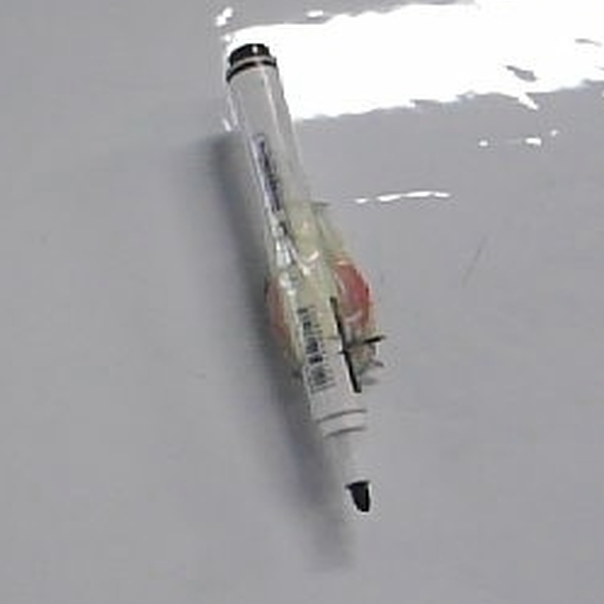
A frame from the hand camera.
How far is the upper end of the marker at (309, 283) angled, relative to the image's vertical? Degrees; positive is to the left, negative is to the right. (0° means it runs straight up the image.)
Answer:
15
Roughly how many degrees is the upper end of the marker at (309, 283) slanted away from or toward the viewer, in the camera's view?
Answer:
Away by 15 degrees
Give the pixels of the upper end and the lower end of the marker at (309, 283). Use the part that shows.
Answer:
(247, 44) and (369, 510)
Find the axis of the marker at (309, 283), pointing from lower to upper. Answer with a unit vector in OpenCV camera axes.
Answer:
[-0.25, -0.94, 0.24]
